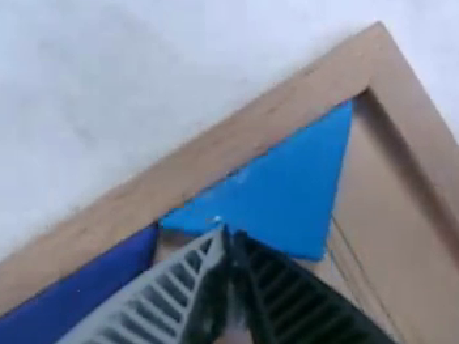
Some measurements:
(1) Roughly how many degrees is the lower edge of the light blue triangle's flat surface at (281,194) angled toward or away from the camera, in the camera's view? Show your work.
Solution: Normal (right, down, forward): [-0.04, 0.08, -1.00]
Result: away from the camera by 7°
